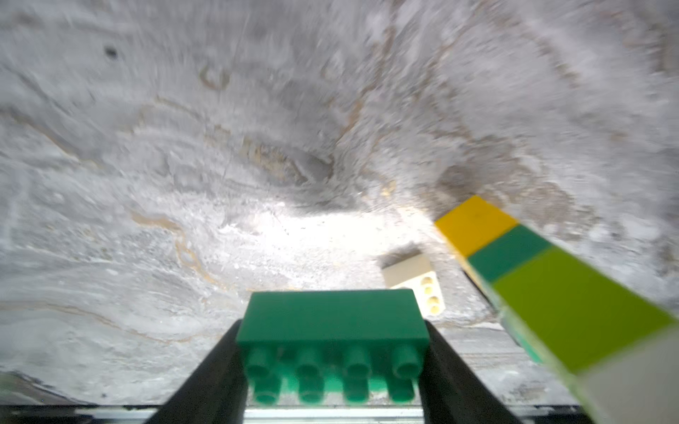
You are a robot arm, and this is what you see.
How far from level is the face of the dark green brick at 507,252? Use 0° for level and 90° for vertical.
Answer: 90°
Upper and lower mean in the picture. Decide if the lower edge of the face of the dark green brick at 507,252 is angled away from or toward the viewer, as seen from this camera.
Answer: toward
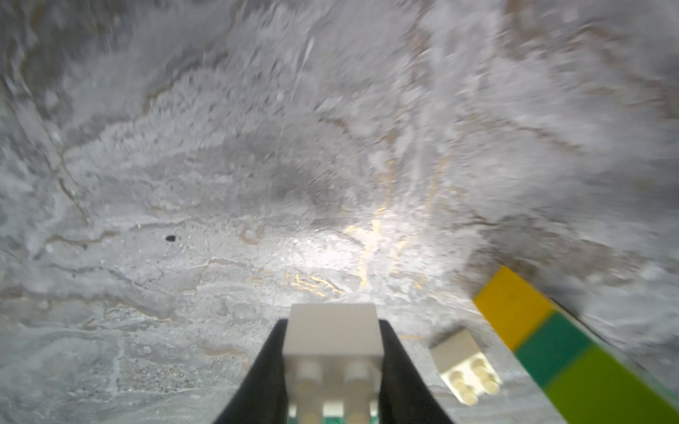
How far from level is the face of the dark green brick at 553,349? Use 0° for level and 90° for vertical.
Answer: 89°
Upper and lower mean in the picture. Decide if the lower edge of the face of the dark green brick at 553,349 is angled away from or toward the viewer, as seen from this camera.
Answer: toward
